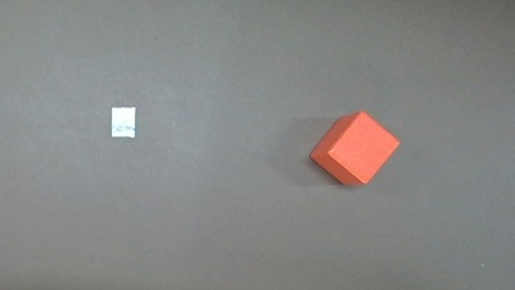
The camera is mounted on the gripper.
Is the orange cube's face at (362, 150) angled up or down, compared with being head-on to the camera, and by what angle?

down by 2°

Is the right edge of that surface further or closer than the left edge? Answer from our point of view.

further

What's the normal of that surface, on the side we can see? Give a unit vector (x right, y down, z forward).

[0.27, 0.01, -0.96]

